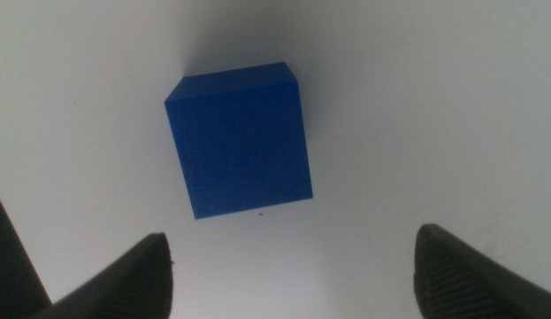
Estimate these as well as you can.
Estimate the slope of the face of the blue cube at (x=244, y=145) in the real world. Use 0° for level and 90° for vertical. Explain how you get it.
Normal (right, down, forward): x=0.05, y=0.26, z=-0.97
Up: x=0.09, y=0.33, z=-0.94
Result: 5°

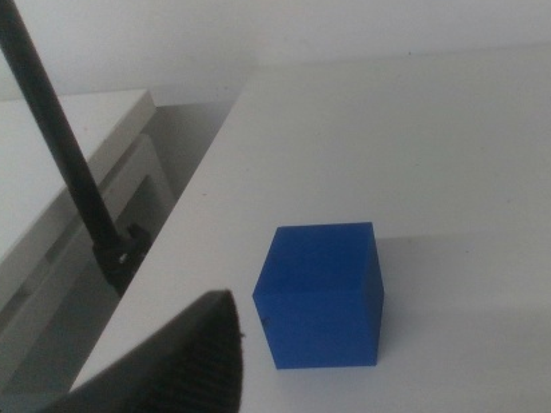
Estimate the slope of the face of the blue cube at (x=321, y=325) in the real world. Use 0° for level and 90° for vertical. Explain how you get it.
Normal (right, down, forward): x=-0.18, y=0.63, z=-0.76
Up: x=-0.21, y=-0.81, z=-0.55
Result: 87°

